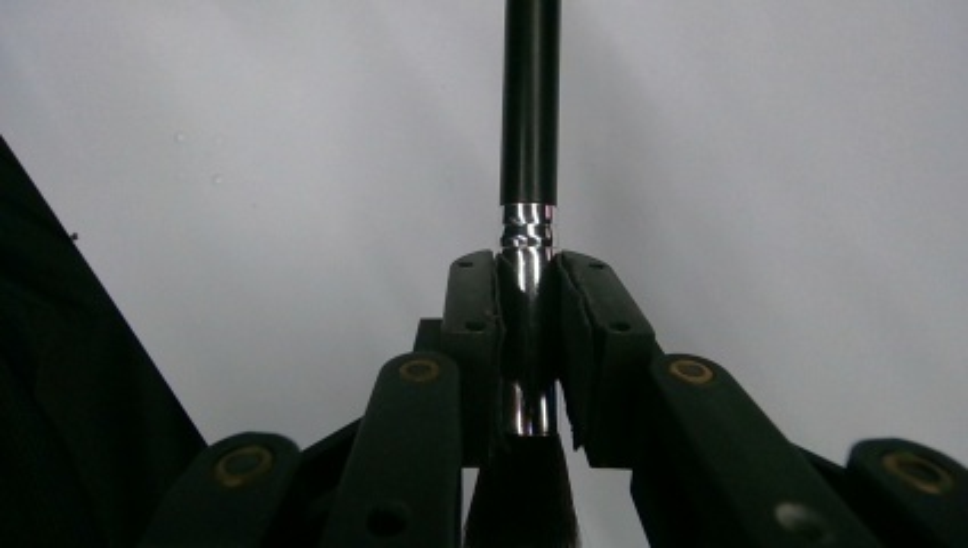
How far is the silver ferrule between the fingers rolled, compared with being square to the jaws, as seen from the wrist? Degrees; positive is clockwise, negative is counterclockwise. -2
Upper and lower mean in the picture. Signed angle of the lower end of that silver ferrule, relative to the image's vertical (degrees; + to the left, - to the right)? -1
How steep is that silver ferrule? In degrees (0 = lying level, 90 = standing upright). 7 degrees
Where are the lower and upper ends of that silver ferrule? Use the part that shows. (x=530, y=435) and (x=525, y=204)
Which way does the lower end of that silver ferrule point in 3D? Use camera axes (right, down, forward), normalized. [0.03, 1.00, 0.07]
